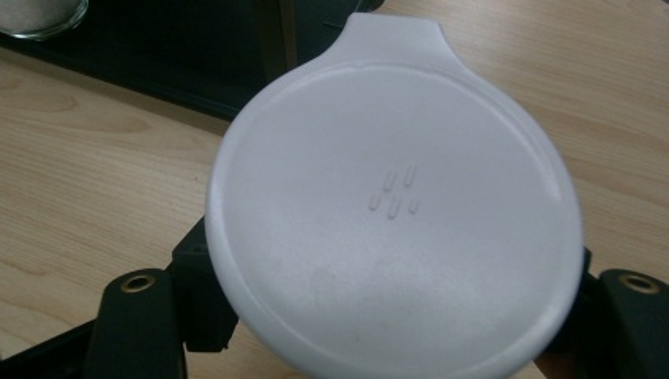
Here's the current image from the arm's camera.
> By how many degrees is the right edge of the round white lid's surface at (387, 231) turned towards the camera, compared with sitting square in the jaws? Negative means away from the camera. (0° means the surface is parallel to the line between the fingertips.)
0
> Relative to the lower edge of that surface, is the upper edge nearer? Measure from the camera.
No.
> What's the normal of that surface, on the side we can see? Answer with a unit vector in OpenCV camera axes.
[0.01, -0.37, -0.93]
